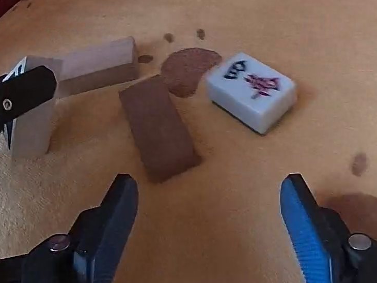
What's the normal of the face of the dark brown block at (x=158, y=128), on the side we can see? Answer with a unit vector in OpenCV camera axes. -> [-0.21, -0.53, -0.82]
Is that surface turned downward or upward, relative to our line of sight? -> Upward.
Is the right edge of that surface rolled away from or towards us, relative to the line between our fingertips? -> Towards us.
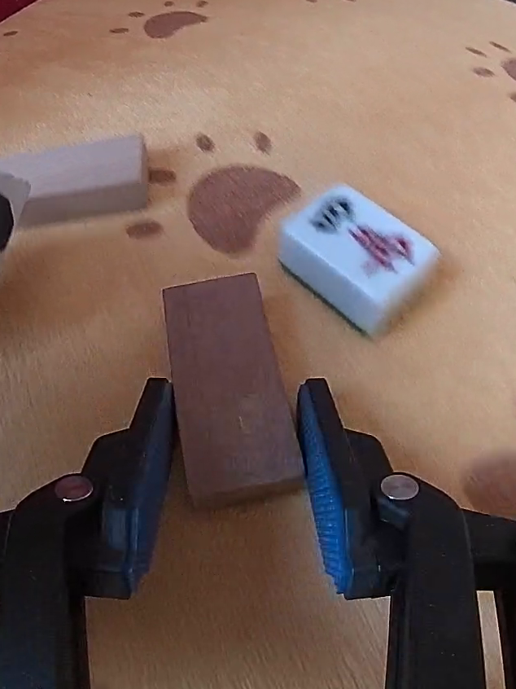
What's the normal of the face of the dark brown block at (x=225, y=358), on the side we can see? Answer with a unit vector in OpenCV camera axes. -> [-0.06, -0.60, -0.80]
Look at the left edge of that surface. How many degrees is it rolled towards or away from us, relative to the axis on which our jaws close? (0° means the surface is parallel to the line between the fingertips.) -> Away from us by 5°.
